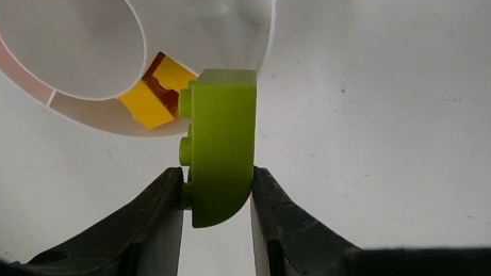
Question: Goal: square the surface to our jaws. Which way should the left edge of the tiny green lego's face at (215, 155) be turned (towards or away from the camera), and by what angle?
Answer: 0°.

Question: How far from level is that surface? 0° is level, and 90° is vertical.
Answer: 26°.

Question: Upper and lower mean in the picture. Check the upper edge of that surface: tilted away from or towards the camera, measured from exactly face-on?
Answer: Towards.

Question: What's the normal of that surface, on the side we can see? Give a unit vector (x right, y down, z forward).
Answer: x=0.03, y=0.33, z=-0.94

